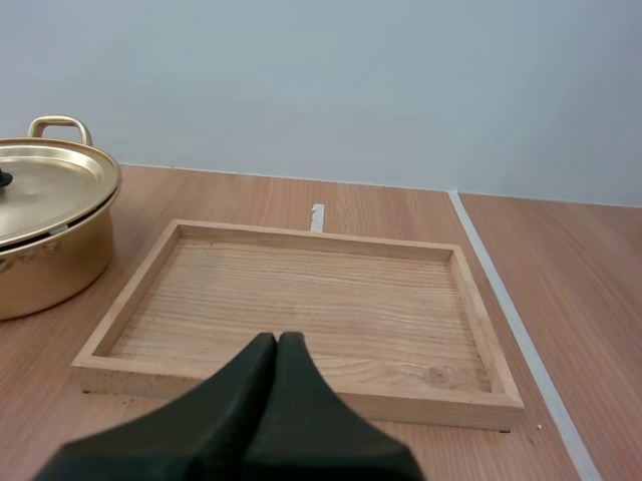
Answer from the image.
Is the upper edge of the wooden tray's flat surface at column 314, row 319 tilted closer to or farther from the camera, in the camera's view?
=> Farther.
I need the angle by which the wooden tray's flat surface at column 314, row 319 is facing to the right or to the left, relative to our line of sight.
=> 4 degrees right.
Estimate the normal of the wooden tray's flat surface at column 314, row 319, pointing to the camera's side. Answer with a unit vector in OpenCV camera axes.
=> x=0.07, y=-0.81, z=-0.58
